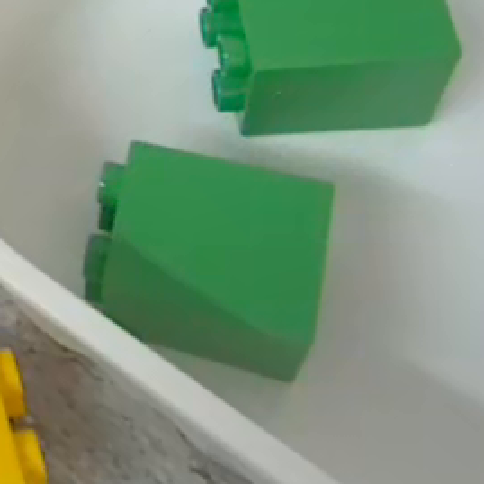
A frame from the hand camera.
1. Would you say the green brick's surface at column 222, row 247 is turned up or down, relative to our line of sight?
up
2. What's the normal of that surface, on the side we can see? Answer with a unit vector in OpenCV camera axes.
[0.10, -0.32, -0.94]
